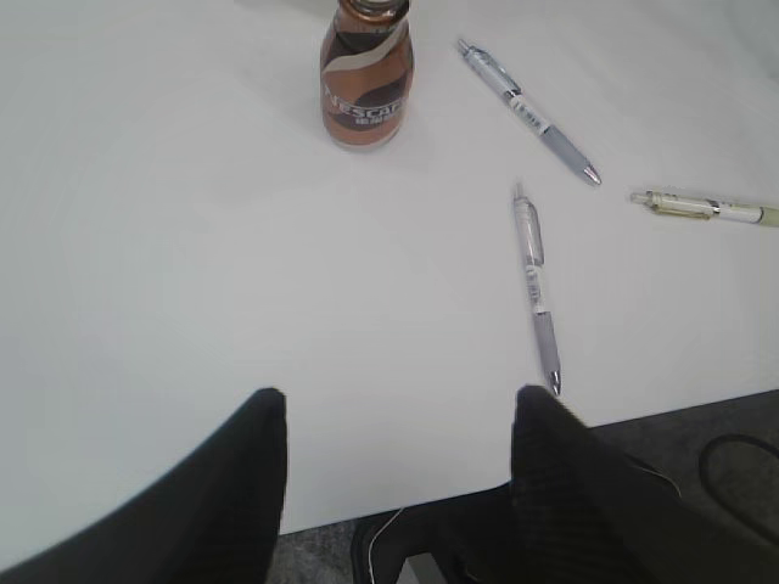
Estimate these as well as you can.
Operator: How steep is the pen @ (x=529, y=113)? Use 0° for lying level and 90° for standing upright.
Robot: 1°.
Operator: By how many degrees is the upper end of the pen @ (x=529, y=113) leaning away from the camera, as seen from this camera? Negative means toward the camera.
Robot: 7
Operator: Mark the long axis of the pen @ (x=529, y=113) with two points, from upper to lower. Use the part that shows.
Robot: (x=460, y=39) and (x=597, y=185)
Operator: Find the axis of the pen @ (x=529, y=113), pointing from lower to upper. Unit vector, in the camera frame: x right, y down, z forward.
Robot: [-0.66, -0.75, 0.05]
